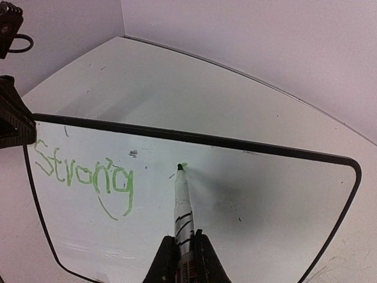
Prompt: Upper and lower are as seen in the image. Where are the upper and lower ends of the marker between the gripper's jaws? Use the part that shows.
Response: <179, 164> and <188, 282>

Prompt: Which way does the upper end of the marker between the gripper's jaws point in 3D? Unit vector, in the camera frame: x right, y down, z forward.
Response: x=-0.07, y=-0.37, z=0.93

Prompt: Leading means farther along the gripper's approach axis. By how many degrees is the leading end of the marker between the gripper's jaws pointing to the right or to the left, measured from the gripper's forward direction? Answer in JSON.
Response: {"direction": "left", "degrees": 3}

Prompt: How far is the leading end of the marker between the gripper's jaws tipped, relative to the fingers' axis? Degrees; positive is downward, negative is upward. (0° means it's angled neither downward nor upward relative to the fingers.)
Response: 4

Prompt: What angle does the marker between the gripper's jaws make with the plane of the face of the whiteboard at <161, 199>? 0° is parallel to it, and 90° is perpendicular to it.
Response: 79 degrees

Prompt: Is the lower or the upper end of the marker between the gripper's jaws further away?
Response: the upper end

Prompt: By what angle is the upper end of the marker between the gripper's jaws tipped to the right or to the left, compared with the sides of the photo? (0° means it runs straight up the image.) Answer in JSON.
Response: {"direction": "left", "degrees": 4}

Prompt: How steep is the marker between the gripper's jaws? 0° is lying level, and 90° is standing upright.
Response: 30 degrees

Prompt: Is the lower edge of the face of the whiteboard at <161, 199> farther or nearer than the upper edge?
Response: farther

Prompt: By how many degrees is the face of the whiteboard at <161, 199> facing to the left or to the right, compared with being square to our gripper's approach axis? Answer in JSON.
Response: {"direction": "left", "degrees": 7}

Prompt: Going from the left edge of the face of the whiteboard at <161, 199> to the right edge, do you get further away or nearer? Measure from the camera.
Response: nearer

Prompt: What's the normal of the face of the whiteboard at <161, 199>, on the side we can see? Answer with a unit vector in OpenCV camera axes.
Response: x=-0.10, y=0.31, z=-0.95

